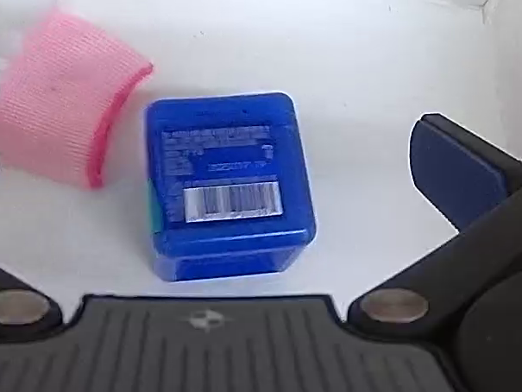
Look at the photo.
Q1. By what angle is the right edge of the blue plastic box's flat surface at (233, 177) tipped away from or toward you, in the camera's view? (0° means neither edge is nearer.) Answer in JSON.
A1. {"direction": "away", "degrees": 7}

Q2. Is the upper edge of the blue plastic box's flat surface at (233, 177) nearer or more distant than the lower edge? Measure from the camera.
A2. More distant

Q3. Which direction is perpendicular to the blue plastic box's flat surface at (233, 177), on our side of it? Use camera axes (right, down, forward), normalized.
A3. [0.15, -0.27, -0.95]

